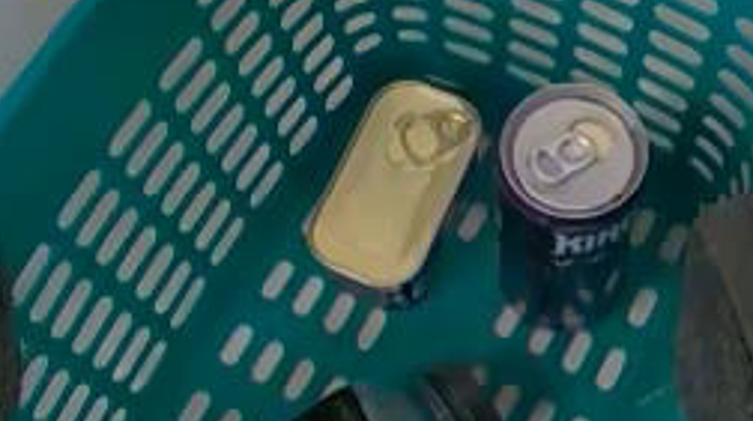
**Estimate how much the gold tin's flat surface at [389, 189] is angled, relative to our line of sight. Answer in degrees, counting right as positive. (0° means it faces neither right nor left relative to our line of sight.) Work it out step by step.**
Normal (right, down, forward): [-0.10, -0.35, -0.93]
Result: -6

